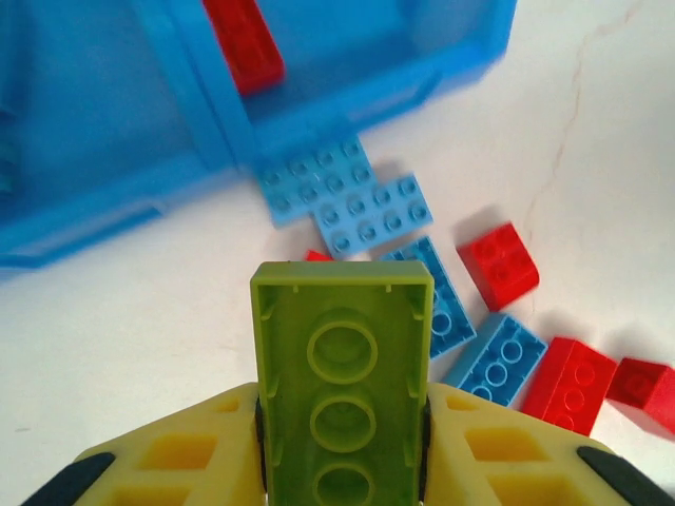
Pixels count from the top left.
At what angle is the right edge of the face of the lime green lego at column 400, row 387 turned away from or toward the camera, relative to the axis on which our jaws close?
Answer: 2° toward the camera
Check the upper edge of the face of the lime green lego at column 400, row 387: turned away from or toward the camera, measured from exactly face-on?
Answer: toward the camera
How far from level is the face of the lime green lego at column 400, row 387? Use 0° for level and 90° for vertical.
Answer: 19°
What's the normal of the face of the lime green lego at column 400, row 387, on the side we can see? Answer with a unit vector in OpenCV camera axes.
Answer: (-0.04, 0.18, -0.98)
